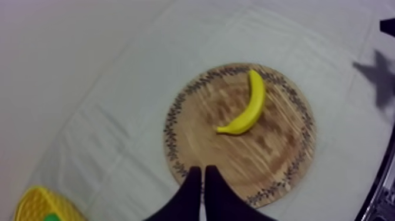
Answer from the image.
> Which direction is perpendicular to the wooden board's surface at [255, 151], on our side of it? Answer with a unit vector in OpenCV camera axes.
x=-0.23, y=-0.35, z=-0.91
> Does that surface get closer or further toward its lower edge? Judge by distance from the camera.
Closer.
